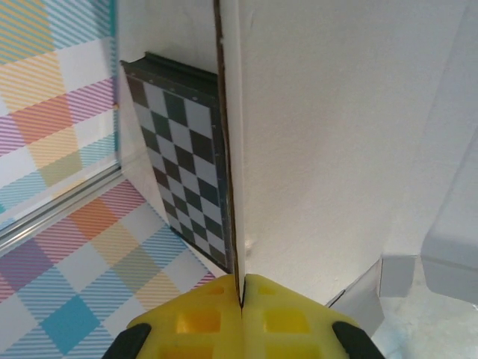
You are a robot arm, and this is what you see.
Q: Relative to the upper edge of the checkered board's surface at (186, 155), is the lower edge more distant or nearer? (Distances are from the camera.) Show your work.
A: Normal (right, down, forward): (-0.64, 0.53, -0.55)
Result: more distant
